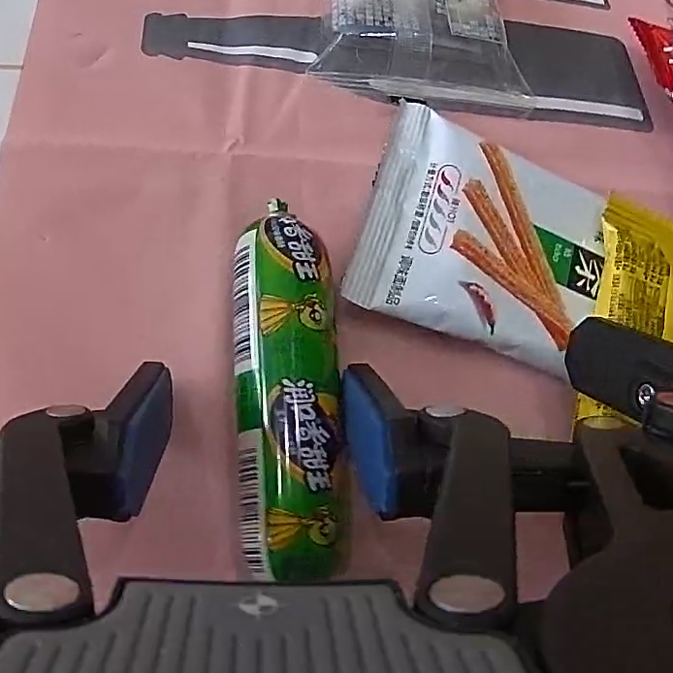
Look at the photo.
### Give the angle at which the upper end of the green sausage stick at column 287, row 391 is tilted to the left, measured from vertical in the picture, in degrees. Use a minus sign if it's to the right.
2

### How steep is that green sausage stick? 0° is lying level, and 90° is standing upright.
4°.

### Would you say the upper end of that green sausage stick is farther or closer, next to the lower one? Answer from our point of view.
Farther.

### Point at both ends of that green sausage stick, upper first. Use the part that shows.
column 281, row 199 and column 293, row 581

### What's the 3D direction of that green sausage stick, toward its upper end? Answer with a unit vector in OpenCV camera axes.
x=-0.06, y=-0.93, z=0.36

